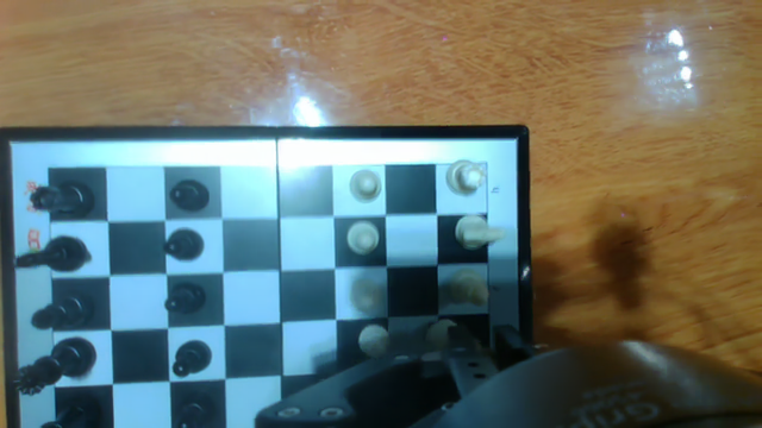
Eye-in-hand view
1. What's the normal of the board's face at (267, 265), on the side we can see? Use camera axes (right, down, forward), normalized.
(0.08, 0.01, -1.00)
